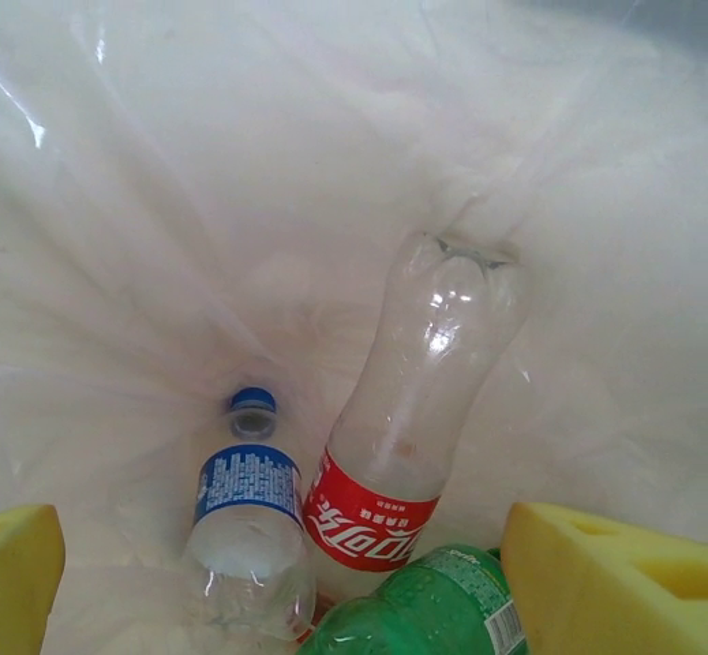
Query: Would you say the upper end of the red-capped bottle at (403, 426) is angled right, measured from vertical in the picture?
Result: Yes
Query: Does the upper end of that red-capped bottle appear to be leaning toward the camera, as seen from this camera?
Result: Yes
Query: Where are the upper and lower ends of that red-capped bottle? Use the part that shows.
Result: (477, 247) and (323, 612)
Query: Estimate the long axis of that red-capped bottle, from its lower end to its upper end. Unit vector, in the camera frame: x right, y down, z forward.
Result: (0.36, -0.93, -0.11)
